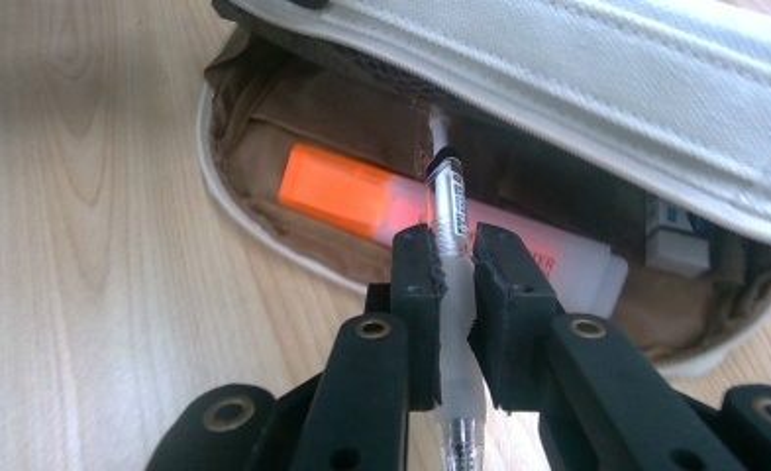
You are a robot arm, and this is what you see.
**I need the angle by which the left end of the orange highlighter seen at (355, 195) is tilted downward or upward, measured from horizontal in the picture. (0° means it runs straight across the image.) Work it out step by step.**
Ends: left (285, 170); right (422, 219)
Result: 20° up.

